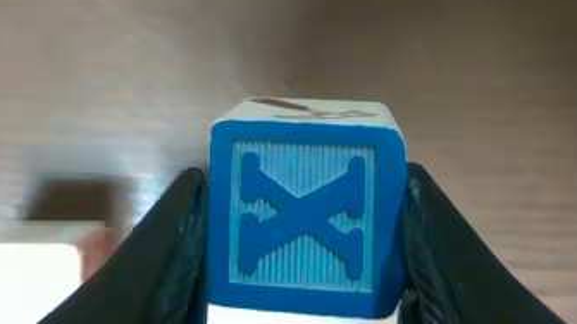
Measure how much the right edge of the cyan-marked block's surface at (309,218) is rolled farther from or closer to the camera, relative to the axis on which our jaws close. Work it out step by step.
Normal (right, down, forward): [-0.07, 0.16, -0.98]
Line between the fingertips: [1.00, 0.01, -0.01]
Result: Closer to the camera by 3°

